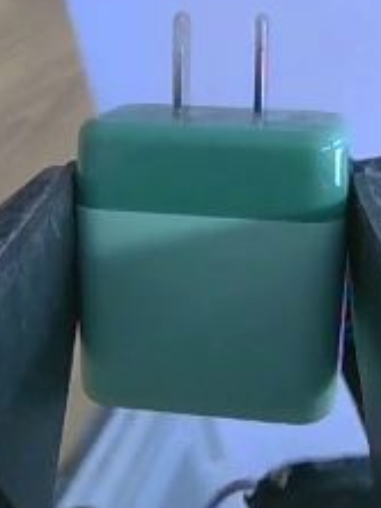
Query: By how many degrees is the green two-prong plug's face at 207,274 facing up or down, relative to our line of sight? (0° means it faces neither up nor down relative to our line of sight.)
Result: 19° down
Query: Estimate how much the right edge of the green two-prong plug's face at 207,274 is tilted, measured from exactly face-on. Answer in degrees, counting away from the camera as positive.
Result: -7
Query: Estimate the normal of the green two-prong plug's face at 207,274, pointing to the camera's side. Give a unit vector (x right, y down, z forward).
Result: (-0.13, 0.30, -0.94)
